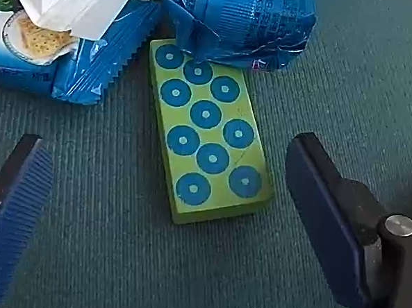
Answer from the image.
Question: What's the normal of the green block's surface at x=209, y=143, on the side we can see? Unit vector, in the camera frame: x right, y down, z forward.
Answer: (0.11, -0.31, -0.94)

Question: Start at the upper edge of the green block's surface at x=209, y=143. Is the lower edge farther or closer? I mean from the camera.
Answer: closer

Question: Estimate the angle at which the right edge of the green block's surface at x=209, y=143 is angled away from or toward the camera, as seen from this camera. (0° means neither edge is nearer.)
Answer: away from the camera by 7°

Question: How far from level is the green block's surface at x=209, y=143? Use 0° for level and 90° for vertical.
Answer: 2°

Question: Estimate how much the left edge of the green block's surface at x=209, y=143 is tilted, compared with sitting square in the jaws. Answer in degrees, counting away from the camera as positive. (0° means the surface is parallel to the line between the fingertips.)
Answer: -2

